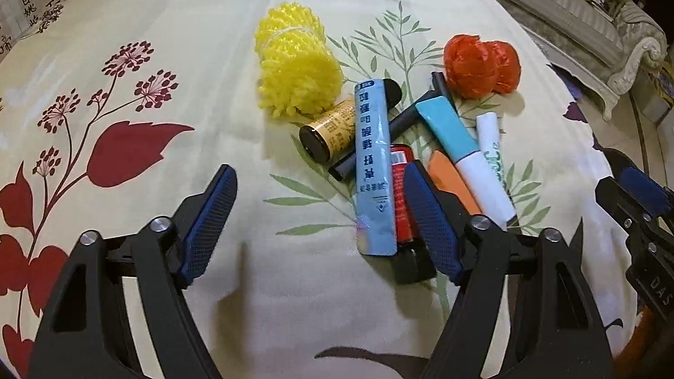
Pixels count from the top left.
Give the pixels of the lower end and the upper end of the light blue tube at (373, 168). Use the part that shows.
(375, 256) and (368, 80)
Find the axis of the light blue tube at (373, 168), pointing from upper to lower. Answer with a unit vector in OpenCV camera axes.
[0.01, 0.99, -0.14]
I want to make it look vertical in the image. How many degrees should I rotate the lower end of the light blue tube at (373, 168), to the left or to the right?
turn it 2 degrees left
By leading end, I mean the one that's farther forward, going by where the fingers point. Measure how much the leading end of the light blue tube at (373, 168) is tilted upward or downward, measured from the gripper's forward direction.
48 degrees up
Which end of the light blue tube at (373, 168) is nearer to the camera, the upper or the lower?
lower
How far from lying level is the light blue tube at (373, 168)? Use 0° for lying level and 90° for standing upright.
16 degrees
